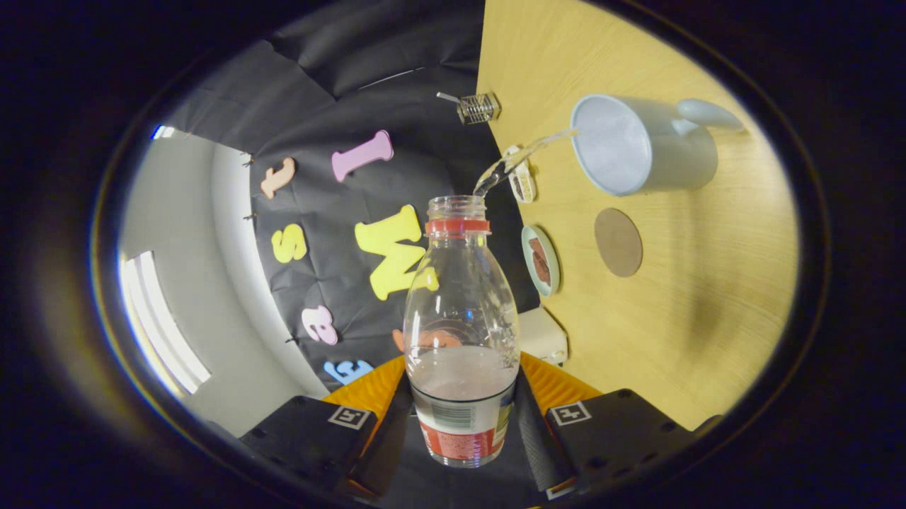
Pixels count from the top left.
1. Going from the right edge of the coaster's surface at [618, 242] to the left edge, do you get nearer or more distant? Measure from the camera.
More distant.
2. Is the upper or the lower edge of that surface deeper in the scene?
The lower edge.
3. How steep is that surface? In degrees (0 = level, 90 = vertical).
1°.
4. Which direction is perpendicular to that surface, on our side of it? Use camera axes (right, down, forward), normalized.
(-0.96, 0.25, 0.09)
